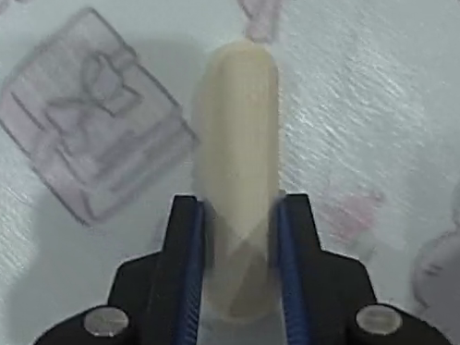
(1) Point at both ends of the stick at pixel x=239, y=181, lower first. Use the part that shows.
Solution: x=240, y=321 and x=238, y=40
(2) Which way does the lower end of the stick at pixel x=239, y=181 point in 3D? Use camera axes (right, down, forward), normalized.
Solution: [0.01, 1.00, 0.08]
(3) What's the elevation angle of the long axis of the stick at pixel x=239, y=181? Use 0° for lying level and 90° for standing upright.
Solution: 0°.
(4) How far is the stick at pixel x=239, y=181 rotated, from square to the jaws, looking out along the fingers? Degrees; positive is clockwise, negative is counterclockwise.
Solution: -1
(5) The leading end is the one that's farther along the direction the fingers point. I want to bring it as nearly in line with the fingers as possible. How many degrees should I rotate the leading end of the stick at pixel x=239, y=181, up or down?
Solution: Turn it 68° down.
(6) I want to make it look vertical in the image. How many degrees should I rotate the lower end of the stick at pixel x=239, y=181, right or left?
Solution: 0°.
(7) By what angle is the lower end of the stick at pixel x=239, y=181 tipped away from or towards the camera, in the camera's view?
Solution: 6° away.
